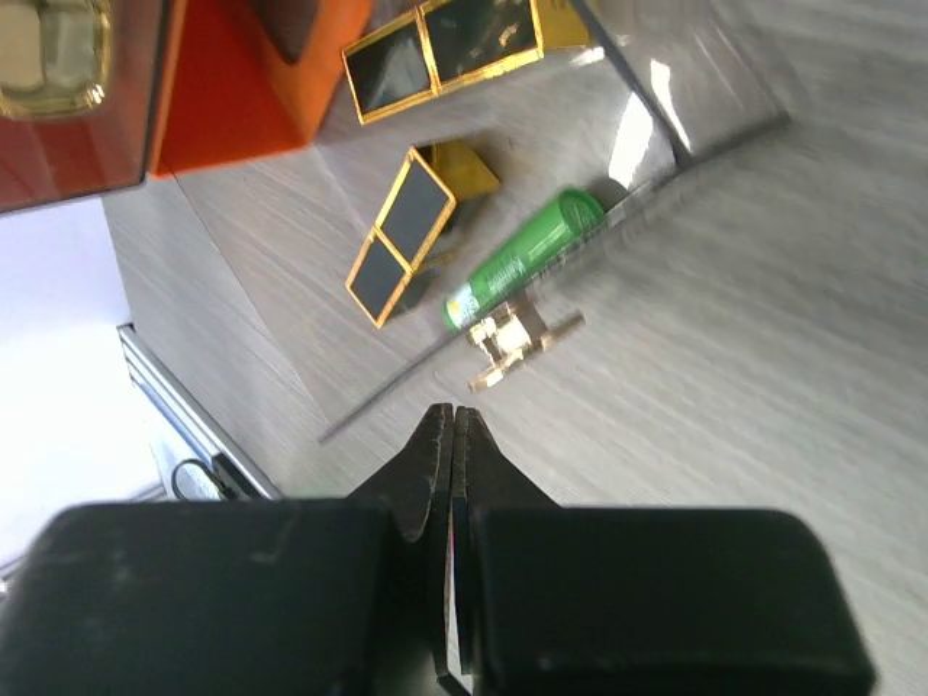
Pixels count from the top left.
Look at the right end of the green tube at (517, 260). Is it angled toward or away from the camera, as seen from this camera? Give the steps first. Ends: right (593, 196); left (444, 321)
Axis, left to right (right, down, forward): x=0.56, y=-0.42, z=-0.72
Result: toward
